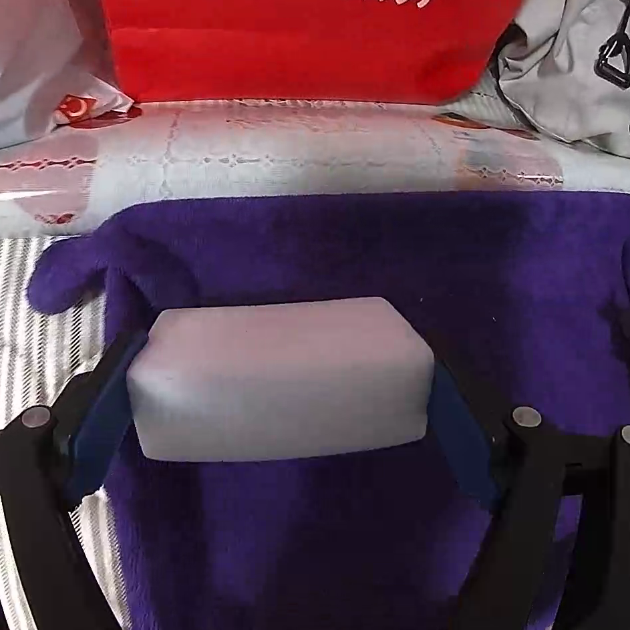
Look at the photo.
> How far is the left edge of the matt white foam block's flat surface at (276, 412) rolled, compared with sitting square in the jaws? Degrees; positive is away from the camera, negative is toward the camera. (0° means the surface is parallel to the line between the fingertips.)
-2
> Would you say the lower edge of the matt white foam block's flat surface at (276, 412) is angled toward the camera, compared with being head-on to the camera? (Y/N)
N
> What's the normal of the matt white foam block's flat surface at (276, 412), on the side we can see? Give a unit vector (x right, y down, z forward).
x=0.12, y=0.34, z=-0.93
